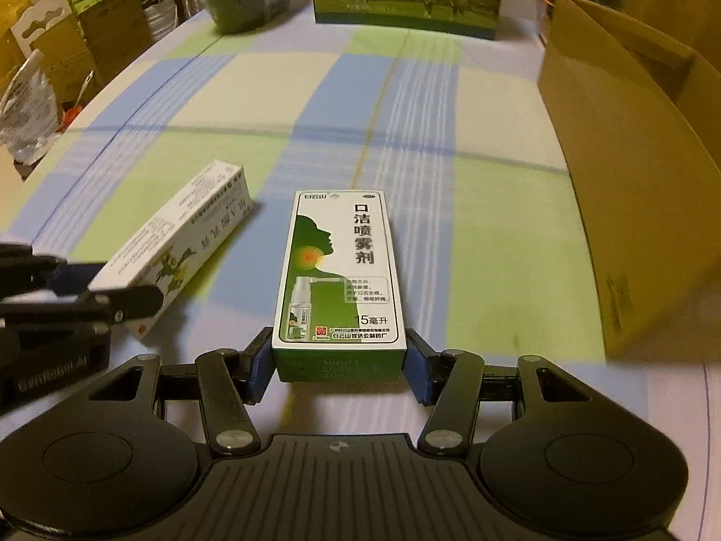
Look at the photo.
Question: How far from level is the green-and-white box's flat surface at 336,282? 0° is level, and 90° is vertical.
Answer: 9°

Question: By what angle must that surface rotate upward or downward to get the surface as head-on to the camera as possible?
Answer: turn it 38° down

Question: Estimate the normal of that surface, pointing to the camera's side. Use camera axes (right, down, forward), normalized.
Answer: [0.04, -0.64, -0.76]

